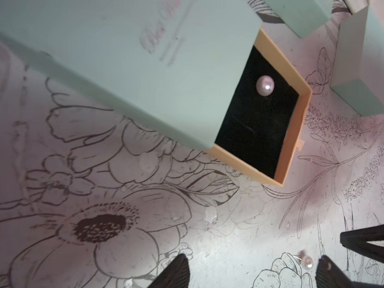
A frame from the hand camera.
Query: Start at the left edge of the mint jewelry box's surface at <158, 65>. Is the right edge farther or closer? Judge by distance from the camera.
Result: farther
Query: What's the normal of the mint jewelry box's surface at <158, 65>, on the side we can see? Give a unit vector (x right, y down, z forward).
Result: [0.27, -0.06, -0.96]
